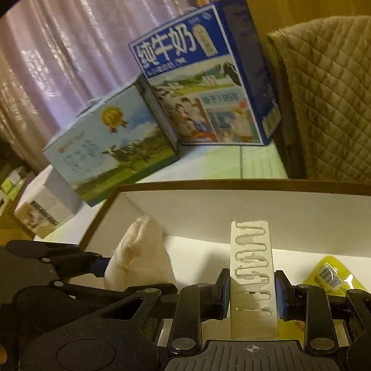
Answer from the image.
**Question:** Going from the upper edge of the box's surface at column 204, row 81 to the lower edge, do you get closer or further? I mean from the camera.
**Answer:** further

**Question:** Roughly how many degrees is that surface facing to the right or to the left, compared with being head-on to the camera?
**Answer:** 35 degrees to the left

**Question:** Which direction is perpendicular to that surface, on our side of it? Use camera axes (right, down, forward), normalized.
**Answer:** x=-0.53, y=0.72, z=-0.45

